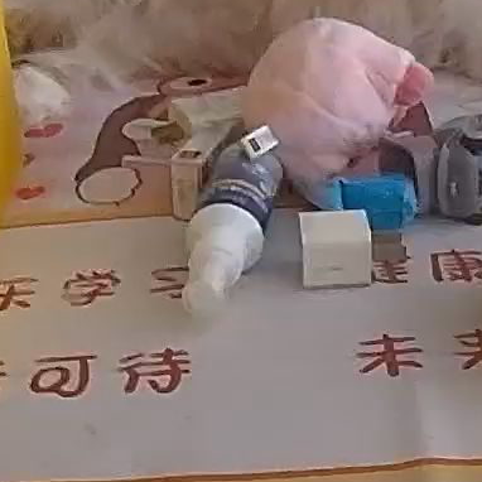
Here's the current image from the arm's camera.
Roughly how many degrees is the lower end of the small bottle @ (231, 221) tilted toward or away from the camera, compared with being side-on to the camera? 52° toward the camera
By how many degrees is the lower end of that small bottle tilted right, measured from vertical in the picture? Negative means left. -18
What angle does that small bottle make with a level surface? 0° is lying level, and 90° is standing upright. 9°
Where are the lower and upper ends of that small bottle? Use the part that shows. (201, 316) and (263, 126)
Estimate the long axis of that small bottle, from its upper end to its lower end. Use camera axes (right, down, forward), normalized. (-0.18, 0.61, -0.77)
